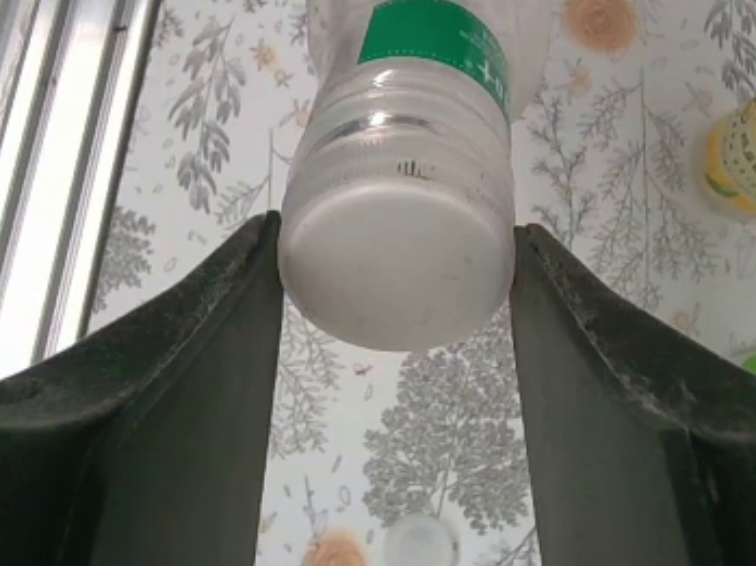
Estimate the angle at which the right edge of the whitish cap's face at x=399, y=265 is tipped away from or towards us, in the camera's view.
1° towards us

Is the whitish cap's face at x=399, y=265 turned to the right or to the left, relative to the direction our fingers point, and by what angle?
0°

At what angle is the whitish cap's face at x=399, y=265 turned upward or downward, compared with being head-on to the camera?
41° downward

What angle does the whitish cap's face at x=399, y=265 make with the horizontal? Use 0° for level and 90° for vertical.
50°

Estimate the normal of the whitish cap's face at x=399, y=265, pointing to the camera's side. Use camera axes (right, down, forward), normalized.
(-0.03, 0.67, -0.74)

